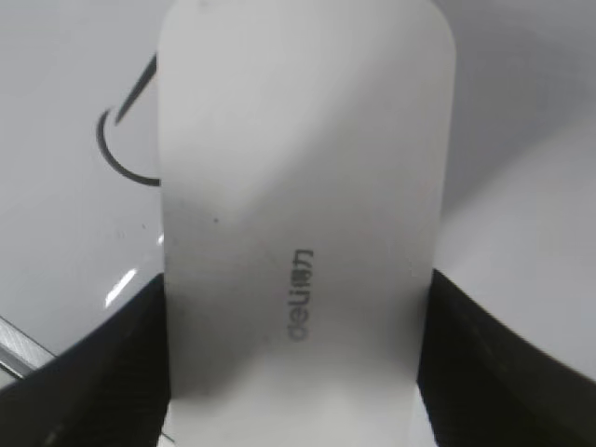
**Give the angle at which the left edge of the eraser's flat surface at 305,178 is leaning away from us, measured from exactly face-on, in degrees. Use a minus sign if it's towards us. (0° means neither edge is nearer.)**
-4

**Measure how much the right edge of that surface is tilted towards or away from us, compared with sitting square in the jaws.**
away by 1°

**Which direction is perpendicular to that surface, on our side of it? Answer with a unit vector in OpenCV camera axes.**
x=0.05, y=0.22, z=-0.97

